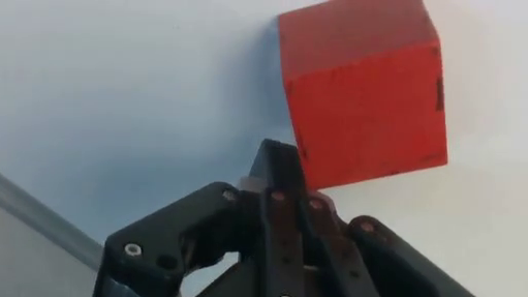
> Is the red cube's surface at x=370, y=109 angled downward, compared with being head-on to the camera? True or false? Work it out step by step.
Normal (right, down, forward): [-0.08, 0.55, -0.83]
Result: True.
